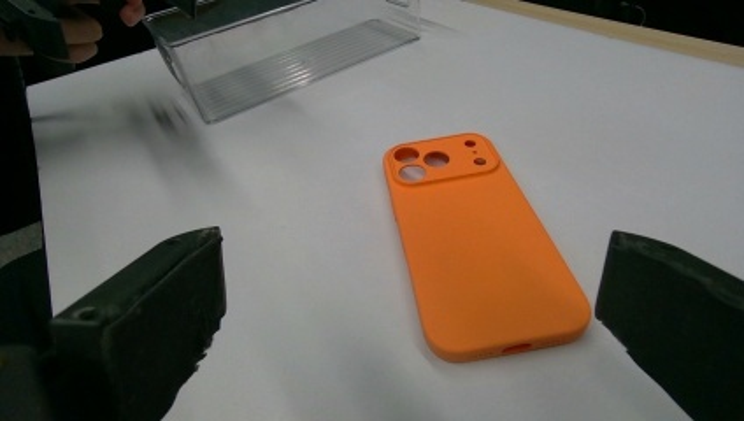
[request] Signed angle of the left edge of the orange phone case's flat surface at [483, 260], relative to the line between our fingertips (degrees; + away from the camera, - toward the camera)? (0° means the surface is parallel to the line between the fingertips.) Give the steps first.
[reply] Normal (right, down, forward): [-0.13, -0.70, -0.71]
Line between the fingertips: [1.00, 0.01, 0.01]
Result: 8
